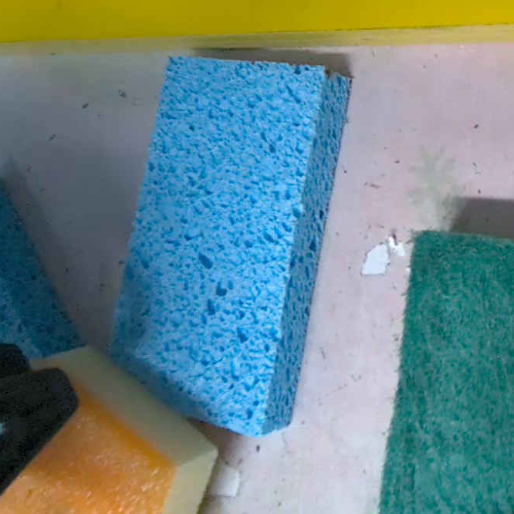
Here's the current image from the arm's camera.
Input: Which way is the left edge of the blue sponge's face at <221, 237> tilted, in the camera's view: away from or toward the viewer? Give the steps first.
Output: Normal (right, down, forward): (-0.70, -0.04, -0.71)
Result: away
